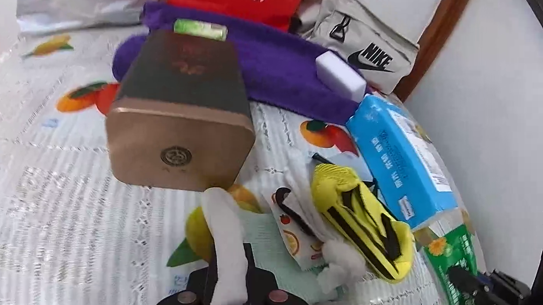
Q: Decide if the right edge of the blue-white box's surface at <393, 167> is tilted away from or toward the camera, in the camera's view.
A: Toward.
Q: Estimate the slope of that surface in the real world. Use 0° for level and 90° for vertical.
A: 86 degrees.
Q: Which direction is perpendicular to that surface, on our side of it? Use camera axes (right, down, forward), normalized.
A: [-0.89, -0.01, -0.45]
